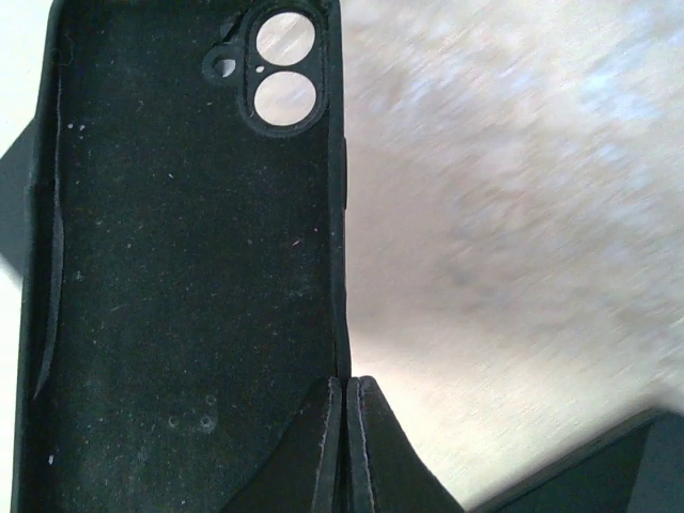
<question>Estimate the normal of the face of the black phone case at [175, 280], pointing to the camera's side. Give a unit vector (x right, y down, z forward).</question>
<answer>(0.01, -0.09, -1.00)</answer>
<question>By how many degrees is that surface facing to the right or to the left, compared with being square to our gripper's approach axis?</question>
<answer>1° right</answer>
